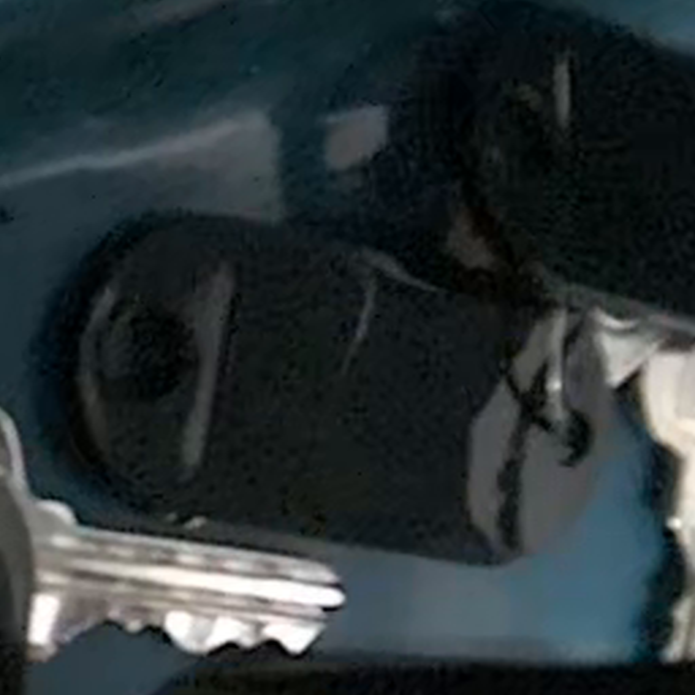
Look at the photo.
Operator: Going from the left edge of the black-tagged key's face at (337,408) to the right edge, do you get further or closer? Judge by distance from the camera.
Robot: Further
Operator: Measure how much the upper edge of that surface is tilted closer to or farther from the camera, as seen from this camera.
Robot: 8° closer
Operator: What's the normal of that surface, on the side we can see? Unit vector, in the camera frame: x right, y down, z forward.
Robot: [0.66, 0.07, -0.75]
